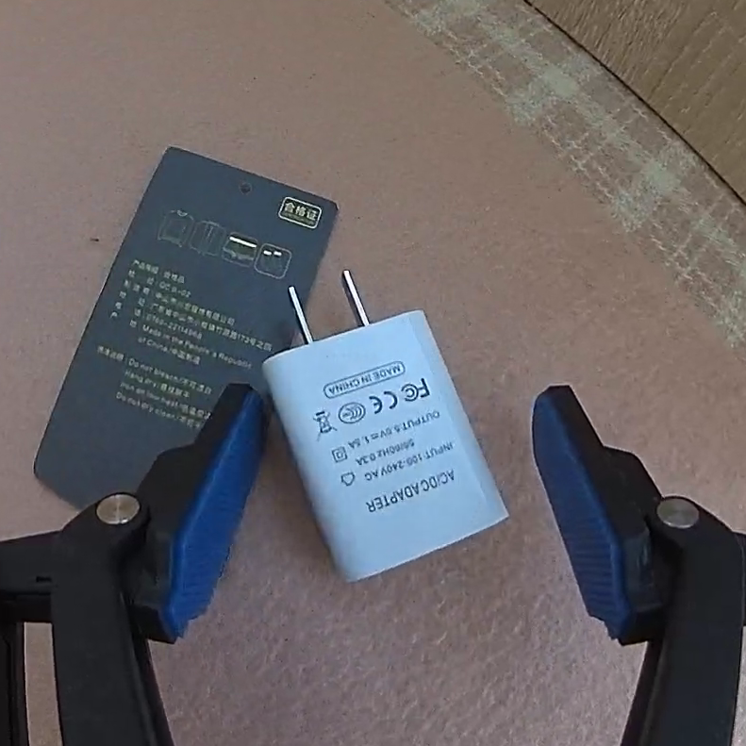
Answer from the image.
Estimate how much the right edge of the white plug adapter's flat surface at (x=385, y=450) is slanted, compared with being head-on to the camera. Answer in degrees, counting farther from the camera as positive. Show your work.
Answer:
Normal (right, down, forward): [0.08, -0.24, -0.97]
Result: 6
